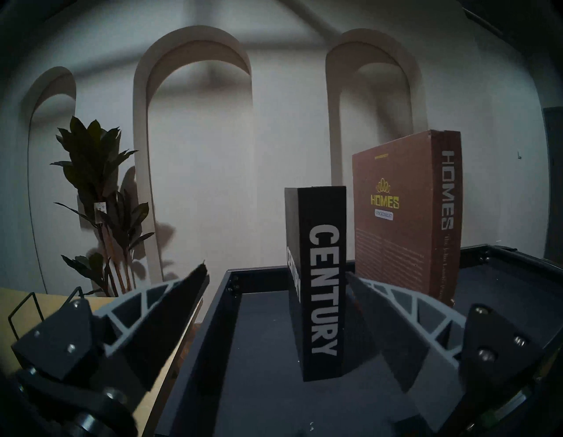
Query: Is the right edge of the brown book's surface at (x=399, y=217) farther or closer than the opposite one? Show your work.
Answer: Normal (right, down, forward): x=-0.99, y=0.10, z=-0.11
Result: Closer.
